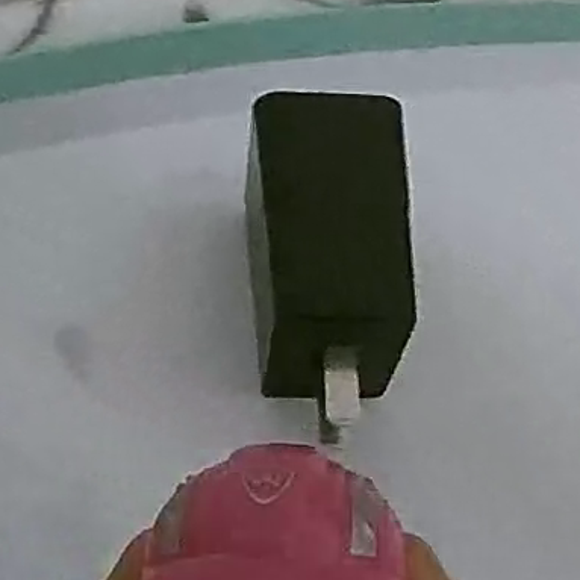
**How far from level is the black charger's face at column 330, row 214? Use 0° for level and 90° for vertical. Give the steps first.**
Normal (right, down, forward): x=0.06, y=-0.46, z=-0.88
Up: x=0.09, y=-0.54, z=-0.84
Result: 5 degrees

